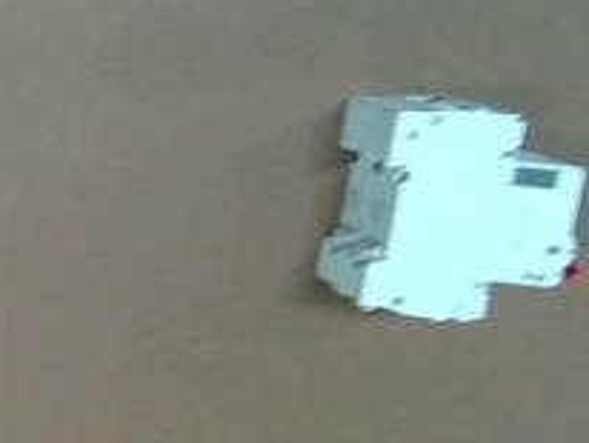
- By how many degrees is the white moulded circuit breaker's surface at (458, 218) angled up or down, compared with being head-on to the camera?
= 16° down
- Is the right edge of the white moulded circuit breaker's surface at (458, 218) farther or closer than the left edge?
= Farther
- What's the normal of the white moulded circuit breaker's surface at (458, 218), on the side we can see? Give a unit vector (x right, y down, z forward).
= (0.39, 0.25, -0.89)
